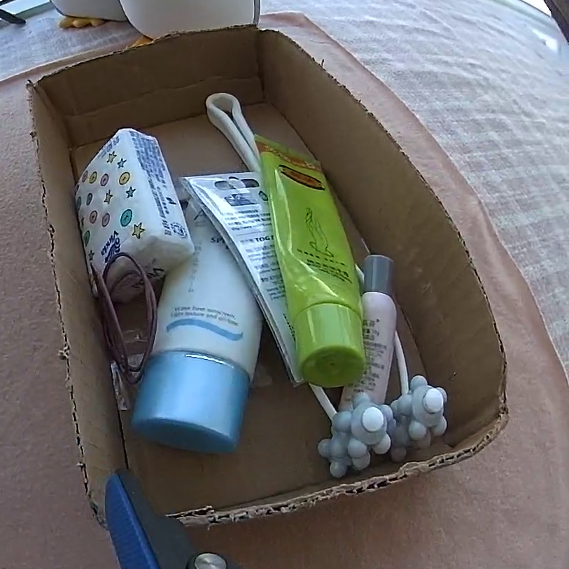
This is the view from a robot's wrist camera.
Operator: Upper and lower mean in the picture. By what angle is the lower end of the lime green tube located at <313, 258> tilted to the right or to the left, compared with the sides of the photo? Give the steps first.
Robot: Ends: lower <331, 387>; upper <277, 132>
Result: 12° right
